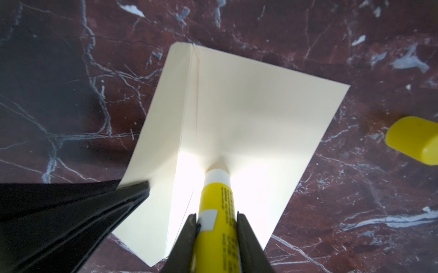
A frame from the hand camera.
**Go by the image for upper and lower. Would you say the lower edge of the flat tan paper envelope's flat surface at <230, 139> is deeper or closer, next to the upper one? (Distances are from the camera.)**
deeper

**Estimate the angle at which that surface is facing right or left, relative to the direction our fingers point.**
0 degrees

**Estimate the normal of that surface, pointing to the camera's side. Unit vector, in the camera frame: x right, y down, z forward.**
x=0.02, y=0.41, z=-0.91

